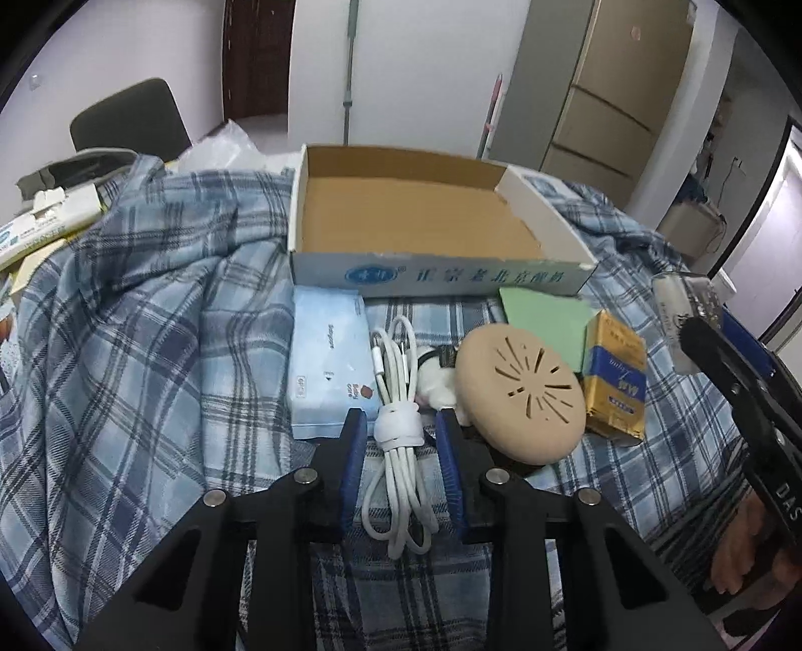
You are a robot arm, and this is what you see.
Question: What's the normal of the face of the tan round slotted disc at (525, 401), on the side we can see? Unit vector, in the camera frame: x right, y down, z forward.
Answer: [0.33, -0.66, -0.68]

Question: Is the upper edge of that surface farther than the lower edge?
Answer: yes

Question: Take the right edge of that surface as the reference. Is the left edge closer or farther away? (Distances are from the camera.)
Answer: closer

